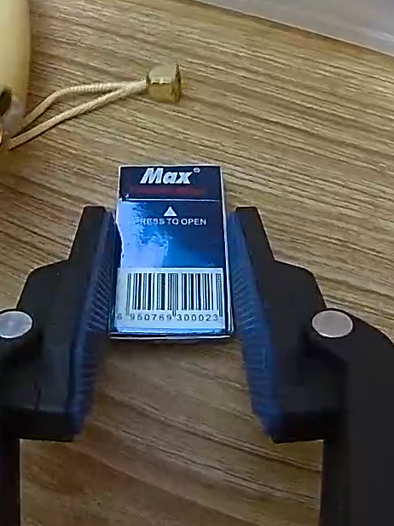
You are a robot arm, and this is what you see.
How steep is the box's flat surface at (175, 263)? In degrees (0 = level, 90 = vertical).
3°
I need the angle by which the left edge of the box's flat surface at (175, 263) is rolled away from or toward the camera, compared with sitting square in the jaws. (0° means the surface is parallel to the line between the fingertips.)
3° away
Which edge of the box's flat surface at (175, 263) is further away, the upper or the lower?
upper
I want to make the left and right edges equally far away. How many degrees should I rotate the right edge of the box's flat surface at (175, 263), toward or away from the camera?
turn it 2° away from the camera
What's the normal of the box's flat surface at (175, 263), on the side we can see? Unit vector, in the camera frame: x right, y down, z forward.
(0.00, -0.42, -0.91)
